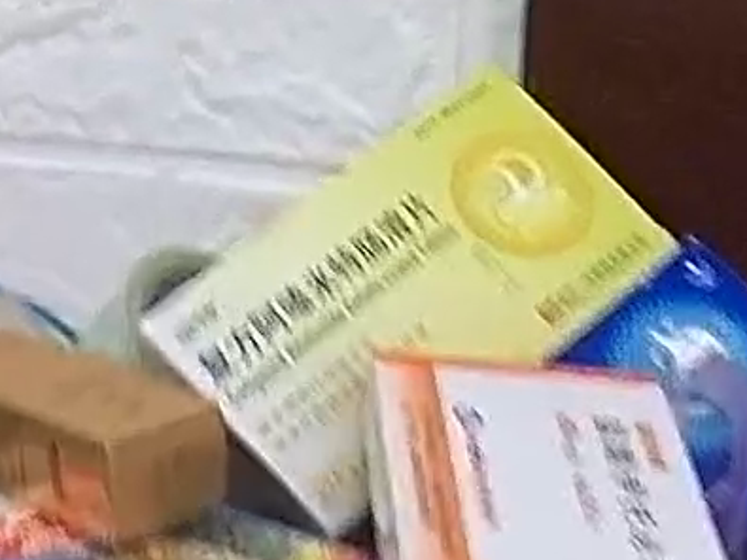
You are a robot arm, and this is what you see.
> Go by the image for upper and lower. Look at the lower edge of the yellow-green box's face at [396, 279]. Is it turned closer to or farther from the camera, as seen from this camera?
closer
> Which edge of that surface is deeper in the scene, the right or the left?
right
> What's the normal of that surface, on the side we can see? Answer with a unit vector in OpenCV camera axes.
x=0.17, y=-0.43, z=-0.89
